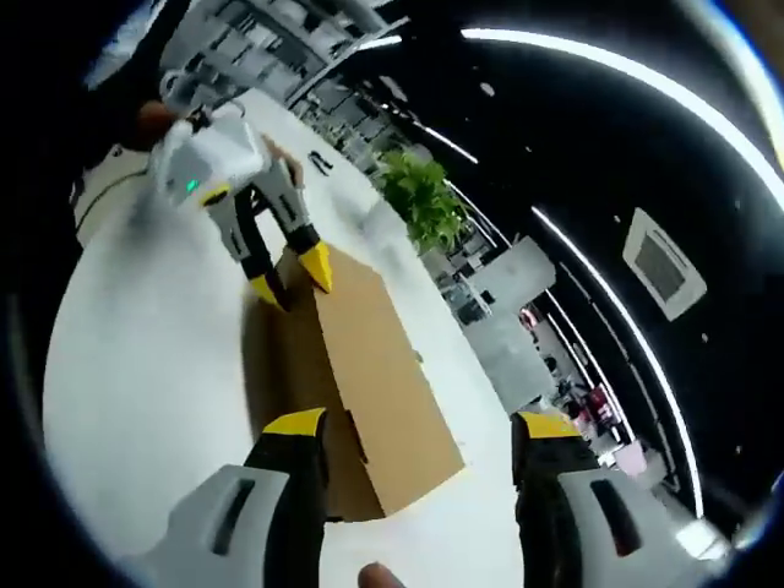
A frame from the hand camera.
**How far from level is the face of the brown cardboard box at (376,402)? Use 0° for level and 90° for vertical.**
1 deg

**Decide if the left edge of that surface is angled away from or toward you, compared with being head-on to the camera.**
Toward me

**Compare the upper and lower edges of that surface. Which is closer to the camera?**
The lower edge

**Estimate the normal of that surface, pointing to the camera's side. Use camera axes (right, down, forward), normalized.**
[0.75, -0.58, -0.30]

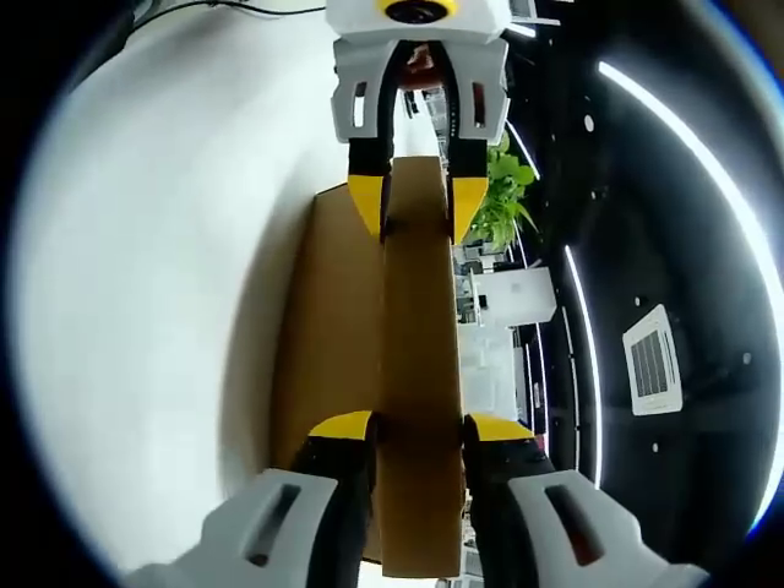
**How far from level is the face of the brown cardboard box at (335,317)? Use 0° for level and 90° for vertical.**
88 deg

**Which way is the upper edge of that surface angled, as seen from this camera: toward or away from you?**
Away from me

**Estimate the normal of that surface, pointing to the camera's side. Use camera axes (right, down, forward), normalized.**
[-0.43, -0.44, -0.79]

